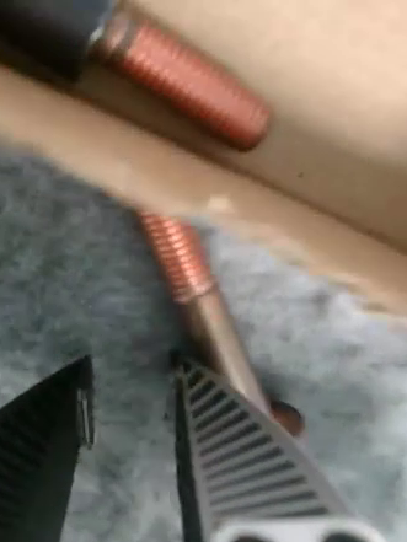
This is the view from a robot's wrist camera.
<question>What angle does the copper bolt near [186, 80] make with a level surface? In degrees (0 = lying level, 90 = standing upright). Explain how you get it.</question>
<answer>Ends: right [265, 134]; left [105, 25]
Axis, left to right (right, down, forward): [0.79, 0.46, 0.40]
Up: [0.19, 0.34, -0.92]
Result: 4 degrees.</answer>
